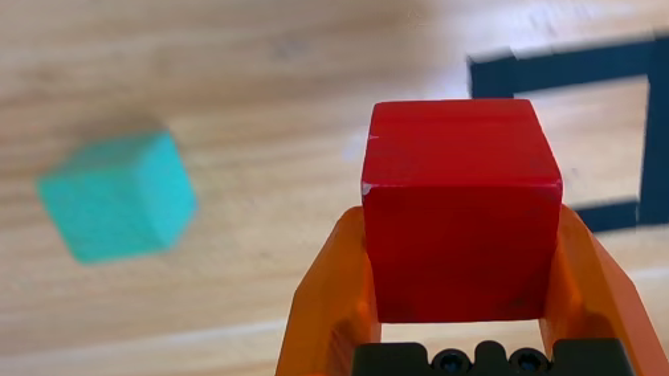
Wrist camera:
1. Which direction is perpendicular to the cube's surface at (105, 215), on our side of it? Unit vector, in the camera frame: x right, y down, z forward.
x=-0.09, y=0.44, z=-0.89
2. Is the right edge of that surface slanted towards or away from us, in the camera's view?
towards
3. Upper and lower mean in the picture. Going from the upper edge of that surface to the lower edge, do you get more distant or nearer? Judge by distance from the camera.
more distant
